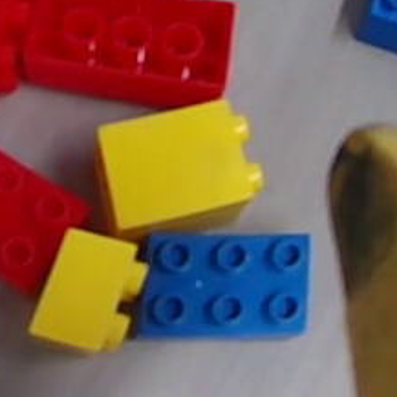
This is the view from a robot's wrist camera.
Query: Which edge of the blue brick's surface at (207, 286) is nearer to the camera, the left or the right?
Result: Left.
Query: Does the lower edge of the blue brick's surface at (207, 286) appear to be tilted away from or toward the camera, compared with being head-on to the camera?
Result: Toward.
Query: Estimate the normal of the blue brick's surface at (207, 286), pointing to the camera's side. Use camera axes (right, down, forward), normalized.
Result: x=0.17, y=-0.27, z=-0.95
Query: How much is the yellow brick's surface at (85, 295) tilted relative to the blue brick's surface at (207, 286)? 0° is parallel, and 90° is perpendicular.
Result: 2°.
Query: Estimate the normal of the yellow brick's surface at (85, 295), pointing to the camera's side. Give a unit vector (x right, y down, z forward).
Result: x=0.15, y=-0.26, z=-0.95
